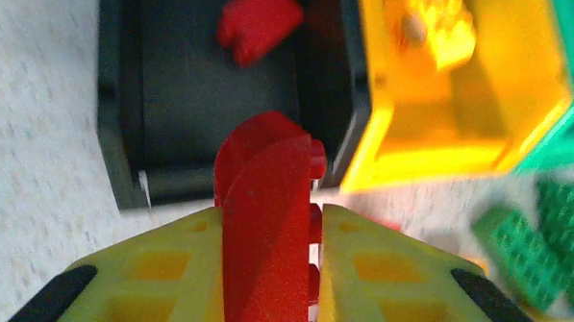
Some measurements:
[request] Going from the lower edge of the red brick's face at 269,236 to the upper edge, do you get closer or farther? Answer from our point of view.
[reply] closer
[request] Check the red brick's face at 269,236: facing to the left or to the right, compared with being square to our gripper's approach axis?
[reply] to the right
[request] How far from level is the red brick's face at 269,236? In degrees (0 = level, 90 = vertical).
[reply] 15°
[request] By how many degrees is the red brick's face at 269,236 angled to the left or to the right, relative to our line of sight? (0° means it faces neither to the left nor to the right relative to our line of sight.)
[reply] 16° to the right
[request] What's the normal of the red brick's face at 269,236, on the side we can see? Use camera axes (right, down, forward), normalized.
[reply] [0.29, 0.28, -0.92]
